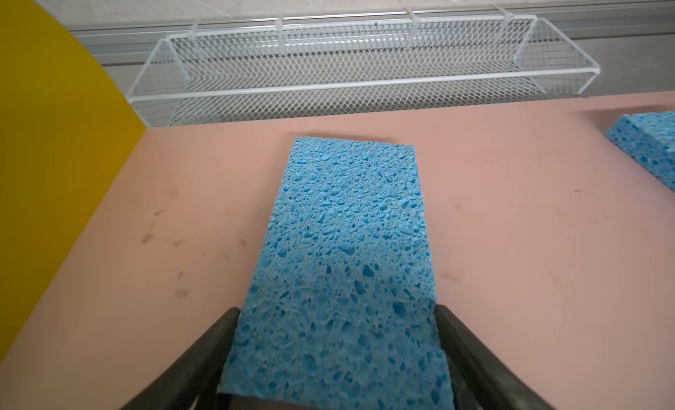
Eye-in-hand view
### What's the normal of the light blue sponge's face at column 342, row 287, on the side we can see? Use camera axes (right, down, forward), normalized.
[0.01, -0.58, -0.82]

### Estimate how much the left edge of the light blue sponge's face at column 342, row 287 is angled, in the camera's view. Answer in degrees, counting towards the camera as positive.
1

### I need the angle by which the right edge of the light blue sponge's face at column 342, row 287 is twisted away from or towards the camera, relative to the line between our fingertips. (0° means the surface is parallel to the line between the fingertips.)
0 degrees

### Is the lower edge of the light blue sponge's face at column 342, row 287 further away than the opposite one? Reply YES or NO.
NO

